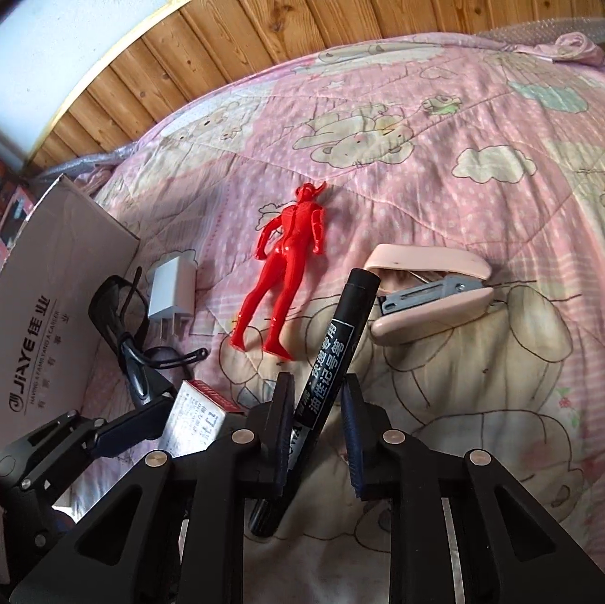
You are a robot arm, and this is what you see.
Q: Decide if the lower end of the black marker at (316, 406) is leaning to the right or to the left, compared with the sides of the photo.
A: to the left
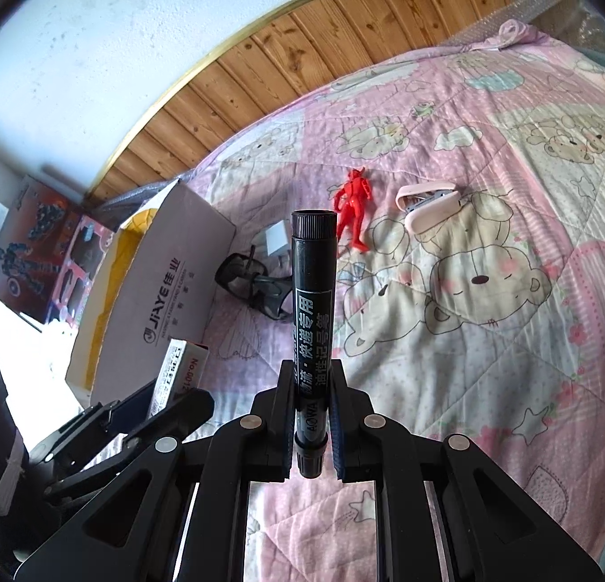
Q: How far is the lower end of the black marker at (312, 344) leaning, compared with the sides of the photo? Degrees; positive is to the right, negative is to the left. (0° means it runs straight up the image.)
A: 0
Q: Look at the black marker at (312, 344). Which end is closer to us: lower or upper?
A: the upper end
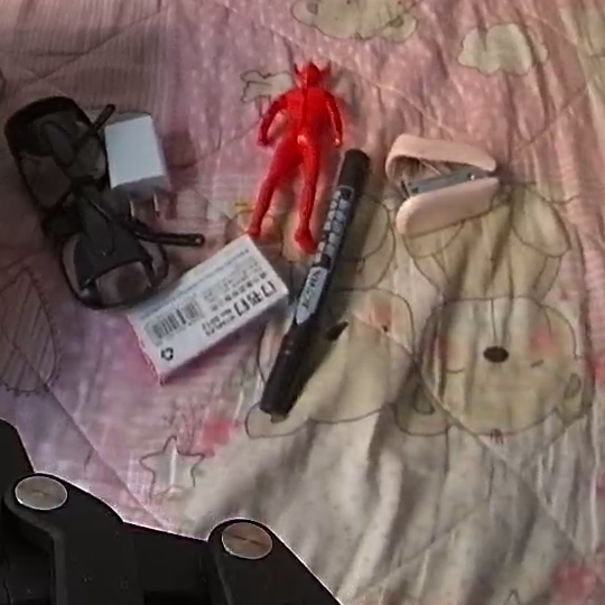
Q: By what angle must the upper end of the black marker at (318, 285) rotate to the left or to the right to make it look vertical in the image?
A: turn it 18° to the left
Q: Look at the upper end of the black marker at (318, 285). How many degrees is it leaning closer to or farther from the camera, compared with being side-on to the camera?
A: 26° farther from the camera
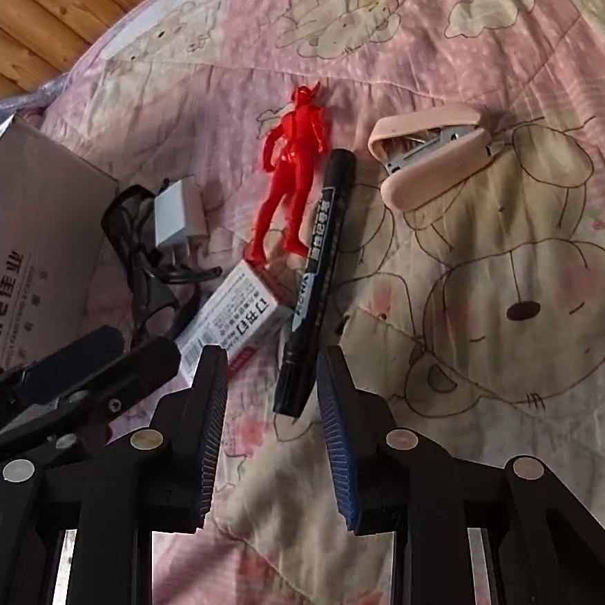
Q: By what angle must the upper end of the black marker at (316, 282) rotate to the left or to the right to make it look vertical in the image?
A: turn it 12° to the left
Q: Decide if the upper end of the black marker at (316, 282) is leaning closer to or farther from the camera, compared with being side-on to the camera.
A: farther from the camera
